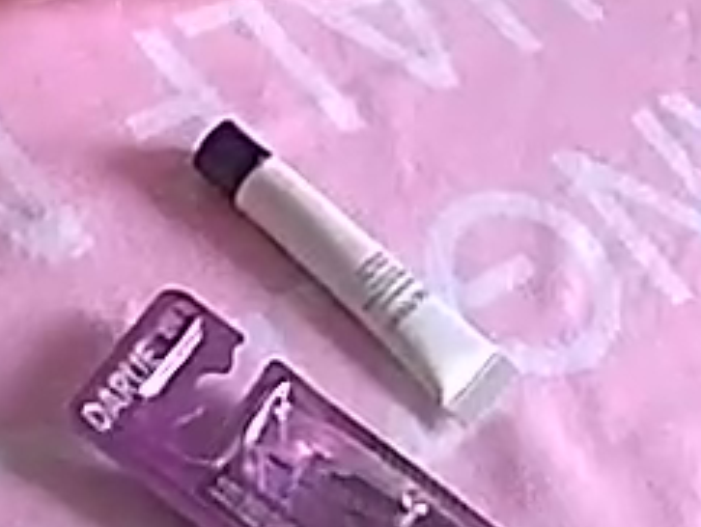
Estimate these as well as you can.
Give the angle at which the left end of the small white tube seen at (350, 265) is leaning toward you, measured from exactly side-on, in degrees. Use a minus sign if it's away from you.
-8
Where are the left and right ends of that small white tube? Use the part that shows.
(203, 133) and (491, 400)
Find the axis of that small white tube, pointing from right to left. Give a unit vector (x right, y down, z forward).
(-0.75, -0.65, 0.14)
